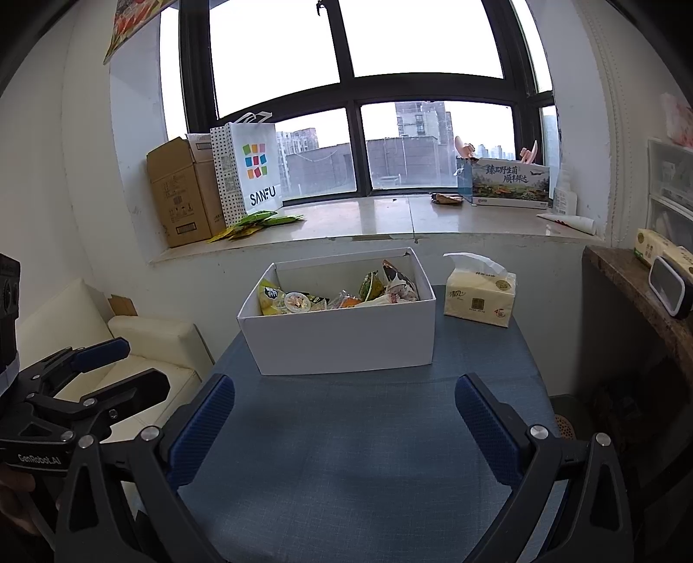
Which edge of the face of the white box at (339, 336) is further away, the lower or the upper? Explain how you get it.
Normal (right, down, forward): x=-0.03, y=0.46, z=-0.89
Result: Lower
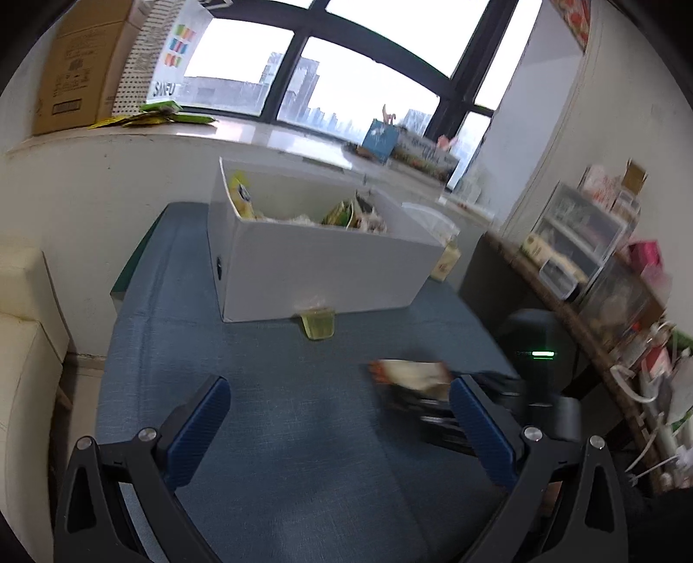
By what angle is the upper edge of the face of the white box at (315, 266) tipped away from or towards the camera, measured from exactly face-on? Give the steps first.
Normal (right, down, forward): x=0.45, y=0.65, z=-0.62
Result: 41° towards
